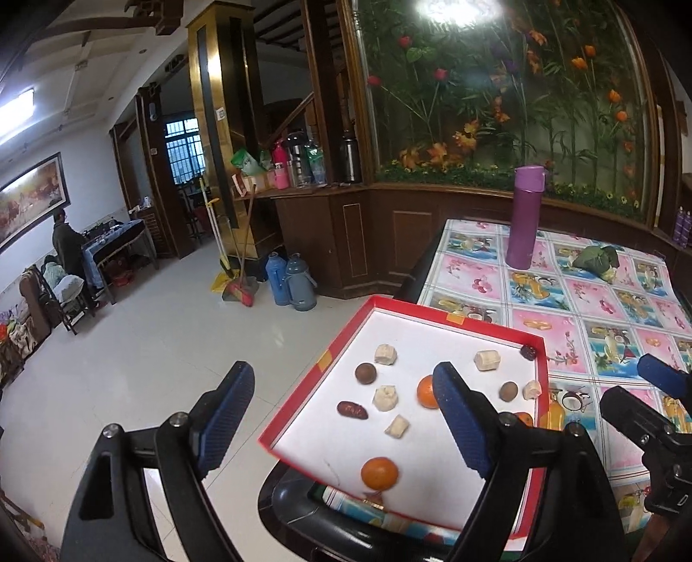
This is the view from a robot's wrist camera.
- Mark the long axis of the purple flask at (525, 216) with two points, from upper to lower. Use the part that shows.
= (529, 163) and (517, 269)
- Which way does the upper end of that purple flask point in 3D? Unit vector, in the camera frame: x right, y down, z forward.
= (-0.12, -0.85, -0.51)
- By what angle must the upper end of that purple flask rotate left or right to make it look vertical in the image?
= Turn it left by 7 degrees
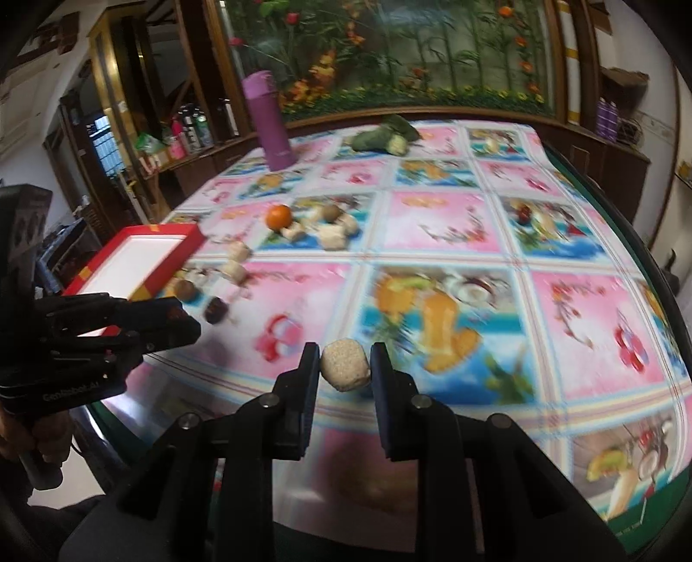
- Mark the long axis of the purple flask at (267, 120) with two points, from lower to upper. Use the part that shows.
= (281, 169) and (254, 72)
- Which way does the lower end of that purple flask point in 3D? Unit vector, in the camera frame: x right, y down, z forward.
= (0.16, 0.71, 0.69)
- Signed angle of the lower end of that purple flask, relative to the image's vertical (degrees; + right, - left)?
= 16
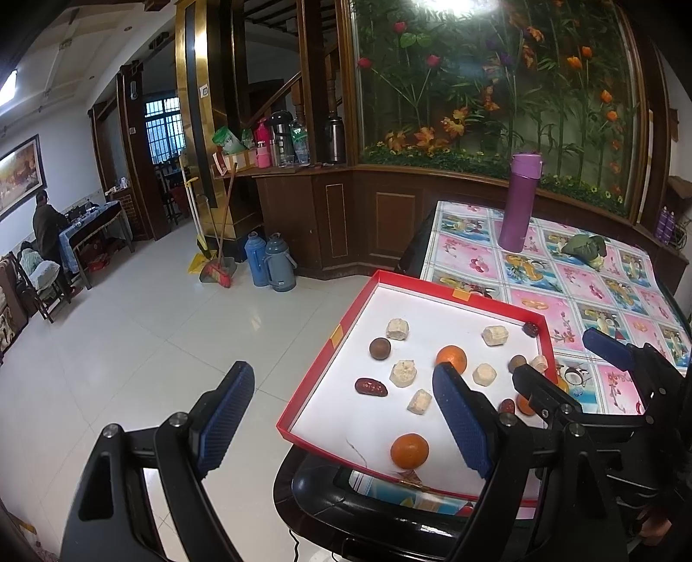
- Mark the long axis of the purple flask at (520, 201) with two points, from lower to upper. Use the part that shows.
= (508, 251) and (528, 151)
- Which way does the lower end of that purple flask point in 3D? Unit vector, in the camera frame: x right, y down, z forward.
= (0.03, 0.82, 0.57)
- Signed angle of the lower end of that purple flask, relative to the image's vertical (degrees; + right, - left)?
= -11
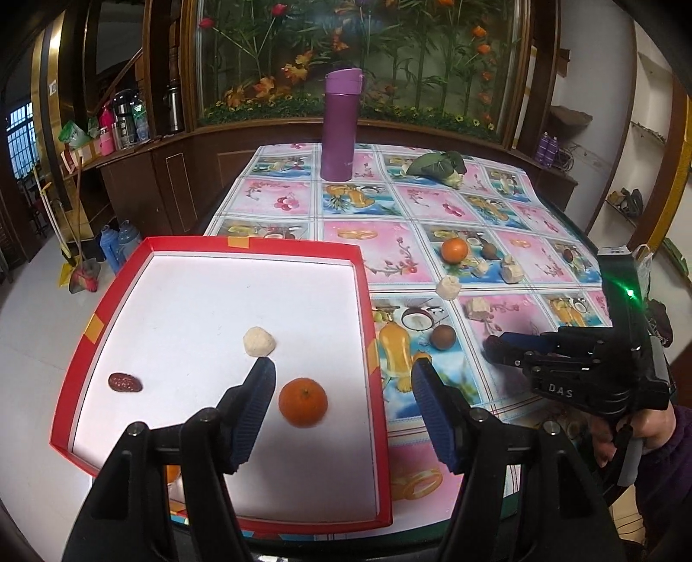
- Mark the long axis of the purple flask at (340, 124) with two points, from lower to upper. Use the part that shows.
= (335, 182) and (345, 67)
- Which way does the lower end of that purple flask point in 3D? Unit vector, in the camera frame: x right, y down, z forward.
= (-0.08, 0.71, 0.70)
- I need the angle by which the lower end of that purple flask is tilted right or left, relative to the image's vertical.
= Left by 5 degrees
